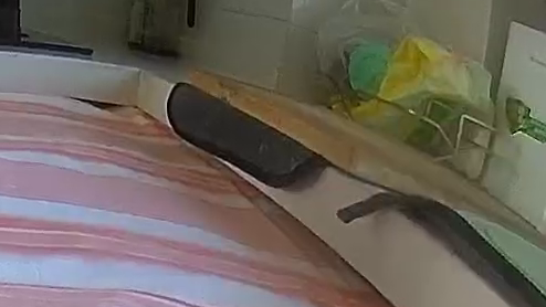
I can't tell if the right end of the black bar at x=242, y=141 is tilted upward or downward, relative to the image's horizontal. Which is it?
Downward
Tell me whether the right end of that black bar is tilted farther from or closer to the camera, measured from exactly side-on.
Closer to the camera
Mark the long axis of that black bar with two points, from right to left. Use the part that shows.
x=317, y=185 and x=165, y=101
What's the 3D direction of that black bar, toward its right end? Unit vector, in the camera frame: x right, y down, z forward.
[0.43, 0.22, -0.87]
